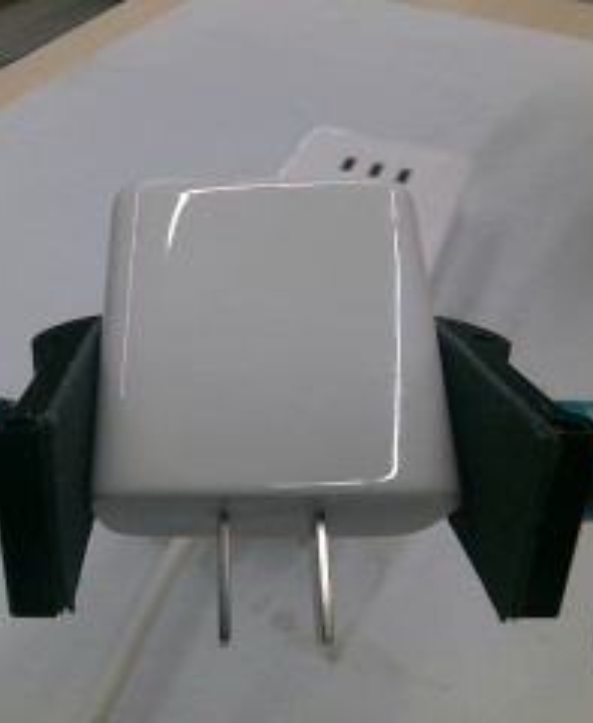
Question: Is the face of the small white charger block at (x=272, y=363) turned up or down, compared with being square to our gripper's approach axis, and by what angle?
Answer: up by 43°

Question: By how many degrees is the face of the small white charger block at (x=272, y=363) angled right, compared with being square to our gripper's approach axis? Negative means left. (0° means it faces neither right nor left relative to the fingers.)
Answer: -3

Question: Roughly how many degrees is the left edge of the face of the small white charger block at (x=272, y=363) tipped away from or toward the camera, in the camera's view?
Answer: toward the camera by 3°

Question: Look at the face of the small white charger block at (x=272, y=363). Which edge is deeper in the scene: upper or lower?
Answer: the upper edge

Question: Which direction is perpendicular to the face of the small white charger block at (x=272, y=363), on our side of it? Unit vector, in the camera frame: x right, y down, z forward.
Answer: (0.09, -0.43, -0.90)

